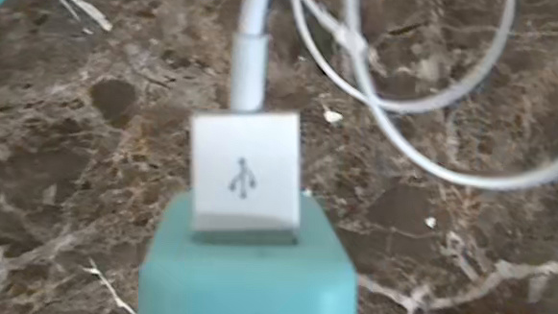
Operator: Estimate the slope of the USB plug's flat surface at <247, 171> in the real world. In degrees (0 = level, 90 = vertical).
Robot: 21 degrees
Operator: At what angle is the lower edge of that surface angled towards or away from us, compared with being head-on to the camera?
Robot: 8 degrees away
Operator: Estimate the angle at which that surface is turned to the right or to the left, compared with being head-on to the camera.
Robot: 4 degrees right
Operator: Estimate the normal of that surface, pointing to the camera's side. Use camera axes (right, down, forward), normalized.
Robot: (0.11, 0.11, -0.99)
